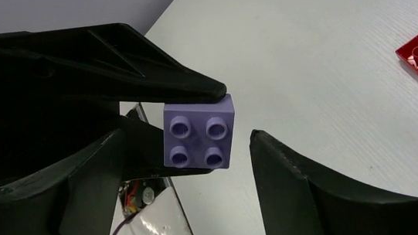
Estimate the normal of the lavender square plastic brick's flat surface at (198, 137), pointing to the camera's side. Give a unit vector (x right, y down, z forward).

x=-0.04, y=0.49, z=-0.87

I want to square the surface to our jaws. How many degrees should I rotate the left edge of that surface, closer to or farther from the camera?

turn it closer to the camera by 5 degrees

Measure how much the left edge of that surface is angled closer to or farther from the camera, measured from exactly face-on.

farther from the camera by 5 degrees

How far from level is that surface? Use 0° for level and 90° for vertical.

55 degrees

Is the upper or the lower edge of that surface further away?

the lower edge

